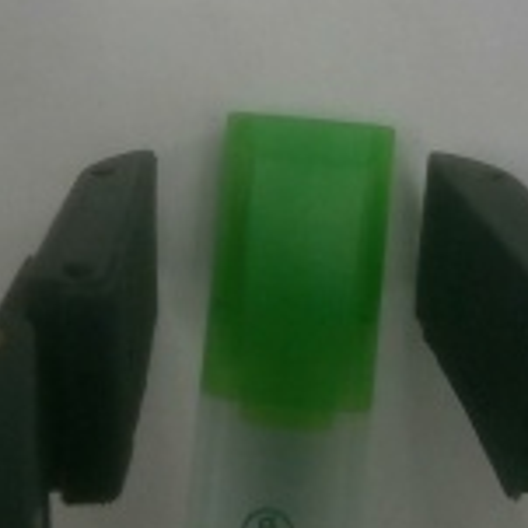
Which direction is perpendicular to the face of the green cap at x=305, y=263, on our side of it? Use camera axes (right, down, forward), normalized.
[-0.03, 0.01, -1.00]
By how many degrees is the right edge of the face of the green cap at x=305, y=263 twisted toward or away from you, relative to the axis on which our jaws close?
5° toward.
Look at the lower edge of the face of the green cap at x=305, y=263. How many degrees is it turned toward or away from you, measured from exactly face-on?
1° away.
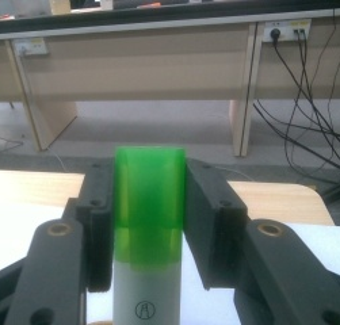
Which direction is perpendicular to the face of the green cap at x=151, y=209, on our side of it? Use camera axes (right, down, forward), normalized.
[0.15, 0.10, -0.98]
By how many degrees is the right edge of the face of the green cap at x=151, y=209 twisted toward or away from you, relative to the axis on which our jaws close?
1° toward.
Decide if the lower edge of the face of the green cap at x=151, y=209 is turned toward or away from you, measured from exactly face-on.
Away.
